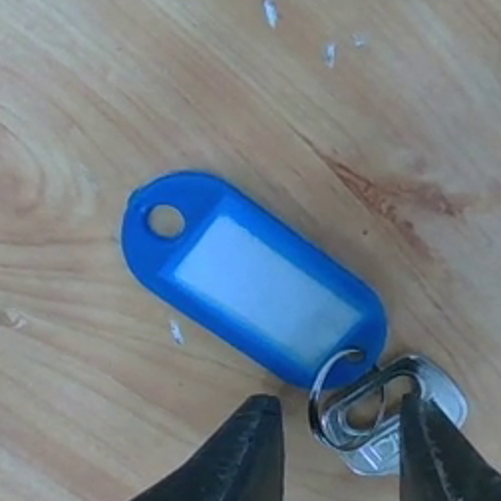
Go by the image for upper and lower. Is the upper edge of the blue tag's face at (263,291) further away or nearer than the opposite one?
nearer

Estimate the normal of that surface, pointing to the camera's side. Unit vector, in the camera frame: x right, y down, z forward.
x=0.02, y=0.31, z=-0.95

